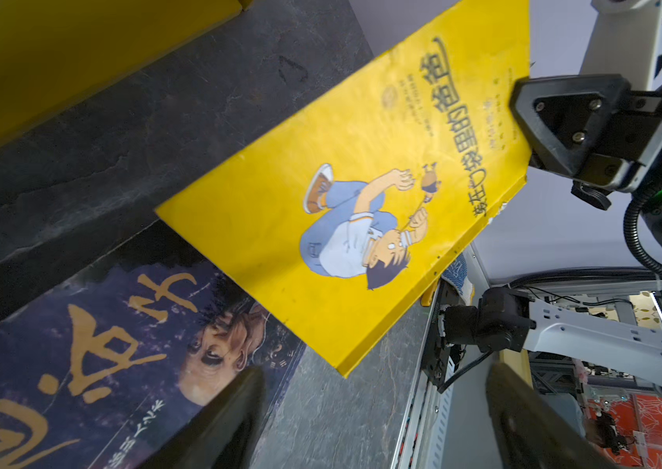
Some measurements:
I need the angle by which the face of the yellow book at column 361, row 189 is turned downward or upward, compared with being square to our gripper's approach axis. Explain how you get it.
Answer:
Normal (right, down, forward): x=0.37, y=0.37, z=-0.85
Fingers: x=0.12, y=-0.46, z=0.88
Result: 2 degrees up
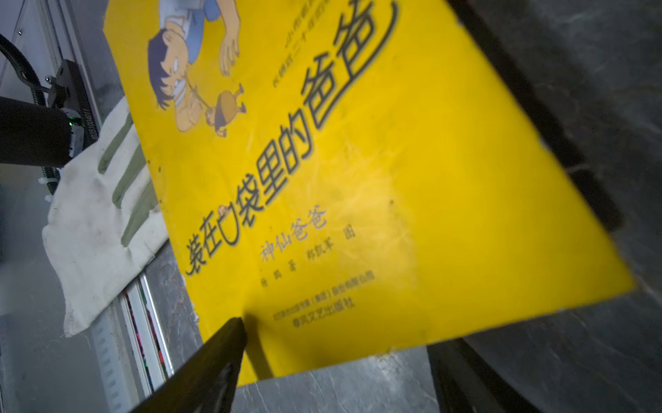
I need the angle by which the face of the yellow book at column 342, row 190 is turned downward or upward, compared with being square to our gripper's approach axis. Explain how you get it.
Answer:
Normal (right, down, forward): x=-0.51, y=0.08, z=-0.85
Fingers: x=0.00, y=-0.48, z=0.88
Result: 23 degrees up
